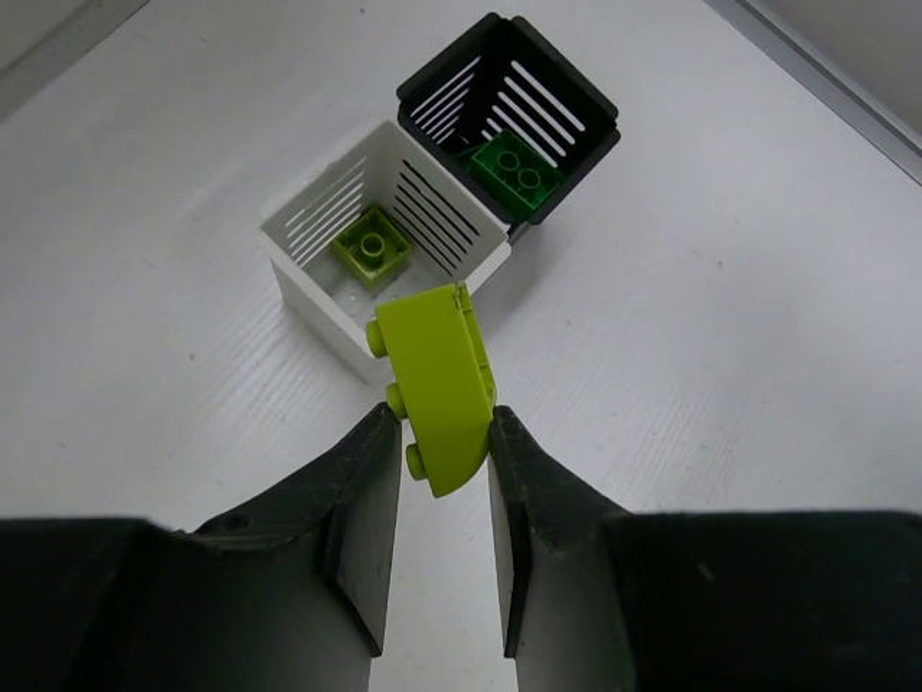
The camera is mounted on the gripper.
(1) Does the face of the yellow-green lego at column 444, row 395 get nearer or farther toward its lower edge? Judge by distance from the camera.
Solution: Farther
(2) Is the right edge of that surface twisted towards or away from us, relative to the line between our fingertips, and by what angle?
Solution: Towards us by 5°
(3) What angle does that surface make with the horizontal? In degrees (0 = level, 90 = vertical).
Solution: 27°
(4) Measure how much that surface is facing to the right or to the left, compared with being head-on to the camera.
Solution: To the left by 8°
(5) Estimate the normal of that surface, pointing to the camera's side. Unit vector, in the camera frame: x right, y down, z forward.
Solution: (-0.10, 0.16, -0.98)
